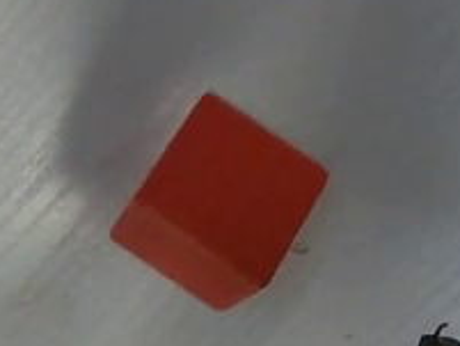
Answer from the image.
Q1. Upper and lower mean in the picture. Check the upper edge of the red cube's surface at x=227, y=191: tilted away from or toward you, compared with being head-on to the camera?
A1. away

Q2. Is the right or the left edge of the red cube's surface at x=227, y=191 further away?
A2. right

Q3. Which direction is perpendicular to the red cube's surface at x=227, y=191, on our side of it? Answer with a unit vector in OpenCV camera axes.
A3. (0.25, -0.26, -0.93)

